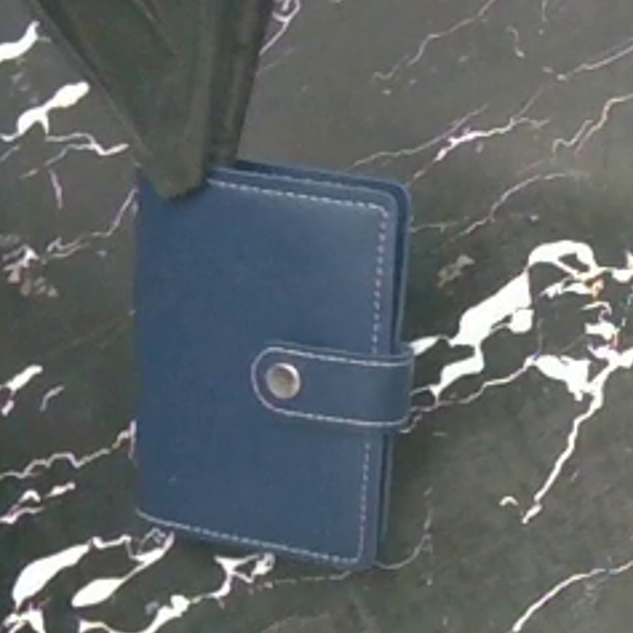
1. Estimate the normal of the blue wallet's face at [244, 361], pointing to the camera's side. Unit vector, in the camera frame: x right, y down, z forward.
x=-0.47, y=0.26, z=-0.85
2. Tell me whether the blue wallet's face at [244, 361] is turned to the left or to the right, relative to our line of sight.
Left
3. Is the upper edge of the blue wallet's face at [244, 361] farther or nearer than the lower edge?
Nearer
